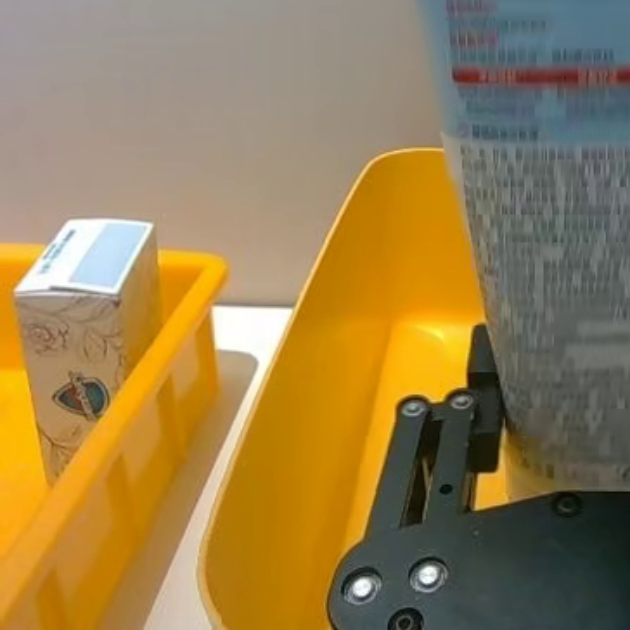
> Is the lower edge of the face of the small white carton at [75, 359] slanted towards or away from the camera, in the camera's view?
away from the camera
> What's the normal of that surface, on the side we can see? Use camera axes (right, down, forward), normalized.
x=-0.07, y=0.55, z=-0.83
